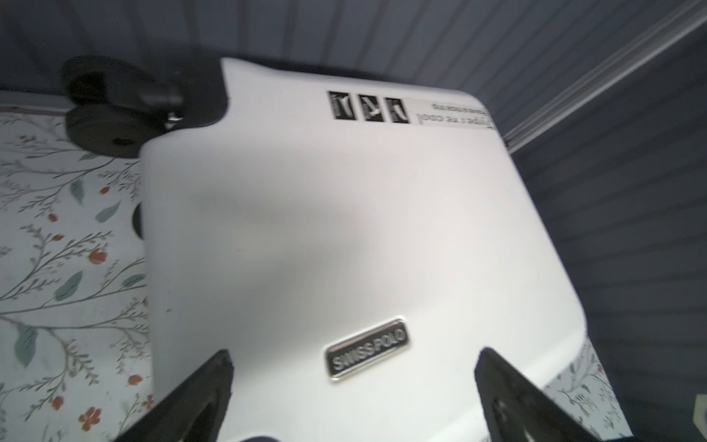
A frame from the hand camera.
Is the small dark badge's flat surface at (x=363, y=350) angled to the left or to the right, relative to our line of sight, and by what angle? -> Right by 23°.
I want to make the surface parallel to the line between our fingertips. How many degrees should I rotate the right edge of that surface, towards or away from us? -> Turn it towards us by 20°.
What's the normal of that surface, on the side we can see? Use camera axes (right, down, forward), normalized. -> x=0.35, y=-0.36, z=-0.87
